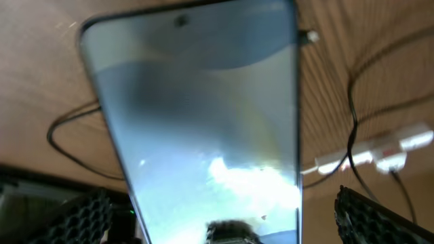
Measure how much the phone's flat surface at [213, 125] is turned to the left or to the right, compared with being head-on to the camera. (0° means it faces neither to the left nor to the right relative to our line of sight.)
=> left by 5°
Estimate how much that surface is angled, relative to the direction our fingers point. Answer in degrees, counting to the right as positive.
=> -3
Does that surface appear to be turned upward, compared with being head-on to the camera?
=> no
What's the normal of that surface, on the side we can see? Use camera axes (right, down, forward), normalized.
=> x=-0.06, y=0.39, z=-0.92
